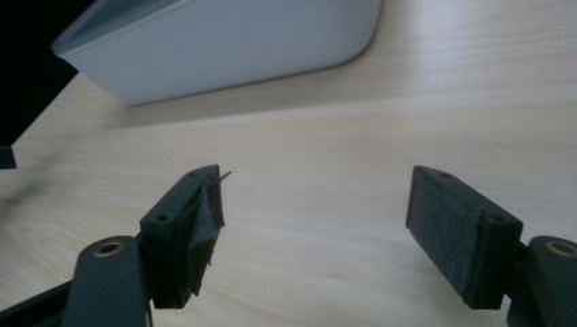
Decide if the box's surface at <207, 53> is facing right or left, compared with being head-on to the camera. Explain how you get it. Normal (right, down, forward): x=-0.21, y=0.86, z=-0.46
Result: Left
